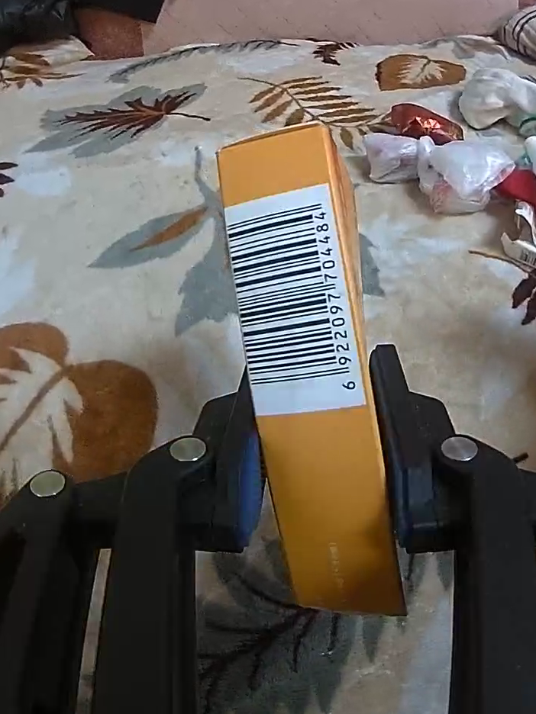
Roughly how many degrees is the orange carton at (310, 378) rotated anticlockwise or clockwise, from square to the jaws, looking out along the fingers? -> Anticlockwise by 9 deg
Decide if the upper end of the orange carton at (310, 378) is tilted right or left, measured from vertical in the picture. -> Left
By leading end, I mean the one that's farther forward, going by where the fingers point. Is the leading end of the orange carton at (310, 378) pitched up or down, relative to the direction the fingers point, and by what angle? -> Up by 64 deg
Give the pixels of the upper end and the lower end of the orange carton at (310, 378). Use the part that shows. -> (277, 128) and (350, 623)
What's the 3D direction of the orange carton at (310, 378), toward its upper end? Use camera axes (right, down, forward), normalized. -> [-0.13, -0.99, -0.06]
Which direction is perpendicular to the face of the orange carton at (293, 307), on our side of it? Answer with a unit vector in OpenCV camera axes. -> [-0.33, 0.08, -0.94]
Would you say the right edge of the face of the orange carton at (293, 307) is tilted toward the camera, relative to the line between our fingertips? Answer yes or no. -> Yes
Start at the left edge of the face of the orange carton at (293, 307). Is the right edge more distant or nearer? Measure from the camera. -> Nearer
